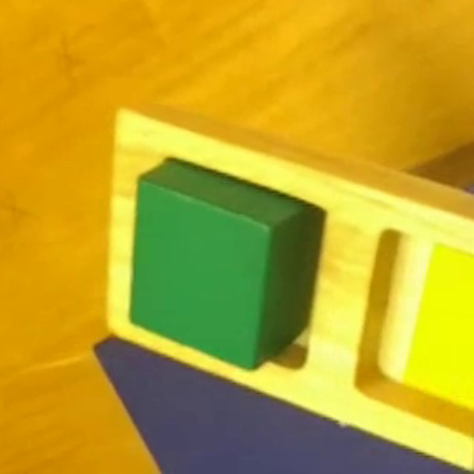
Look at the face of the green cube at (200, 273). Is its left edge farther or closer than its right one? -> farther
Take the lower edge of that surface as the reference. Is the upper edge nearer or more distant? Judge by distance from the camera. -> nearer
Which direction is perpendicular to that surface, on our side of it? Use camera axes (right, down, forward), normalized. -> (-0.51, 0.33, -0.80)
